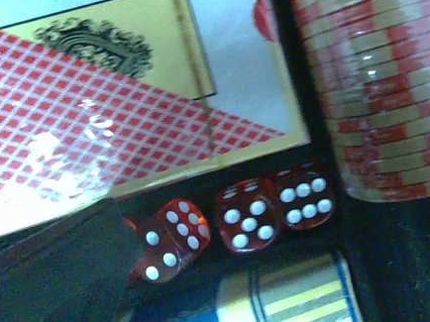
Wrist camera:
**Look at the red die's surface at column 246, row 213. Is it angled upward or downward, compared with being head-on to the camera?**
Down.

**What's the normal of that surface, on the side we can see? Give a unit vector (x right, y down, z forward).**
(-0.09, 0.09, -0.99)

